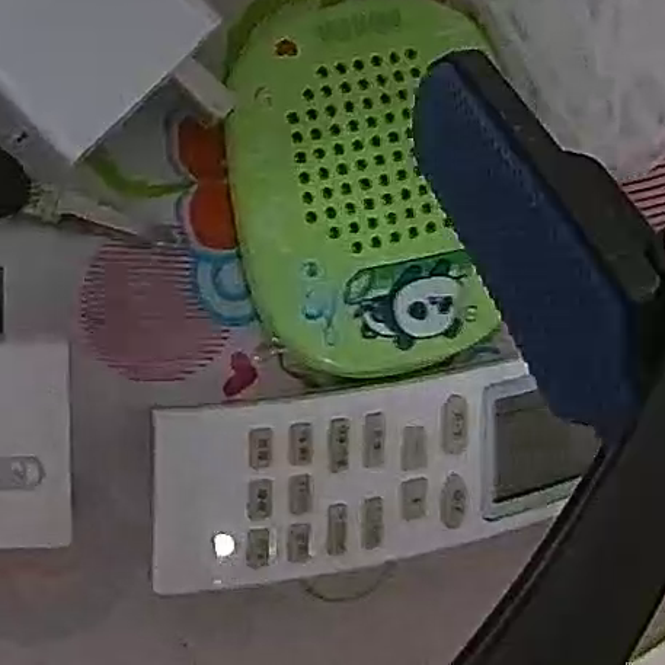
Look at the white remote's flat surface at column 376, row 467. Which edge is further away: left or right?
the right edge
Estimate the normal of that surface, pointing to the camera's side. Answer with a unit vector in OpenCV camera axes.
[0.33, 0.05, -0.94]
